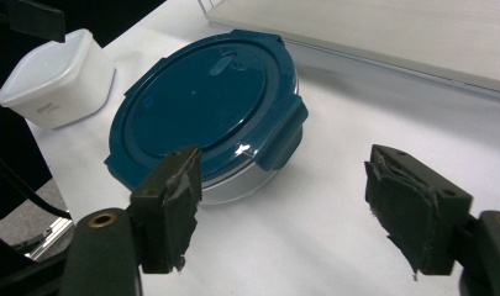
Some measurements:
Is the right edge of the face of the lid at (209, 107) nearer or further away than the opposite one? Nearer
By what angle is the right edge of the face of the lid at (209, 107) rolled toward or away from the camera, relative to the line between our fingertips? Toward by 19 deg
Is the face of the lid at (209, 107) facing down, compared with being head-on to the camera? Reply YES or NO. NO
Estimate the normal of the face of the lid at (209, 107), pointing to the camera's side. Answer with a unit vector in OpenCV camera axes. x=-0.35, y=-0.55, z=-0.76
